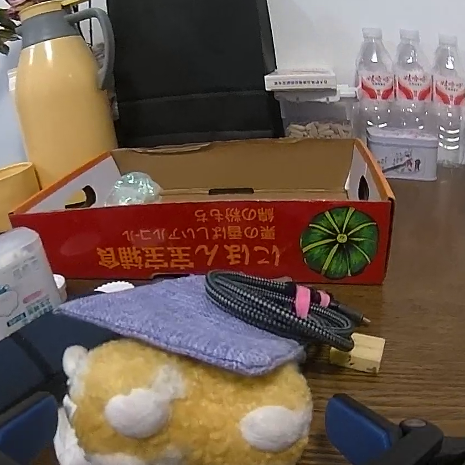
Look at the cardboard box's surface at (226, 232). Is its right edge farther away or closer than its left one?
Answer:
Closer
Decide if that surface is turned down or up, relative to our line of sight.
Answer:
Down
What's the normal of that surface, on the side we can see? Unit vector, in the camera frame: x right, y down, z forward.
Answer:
[-0.16, 0.44, -0.88]
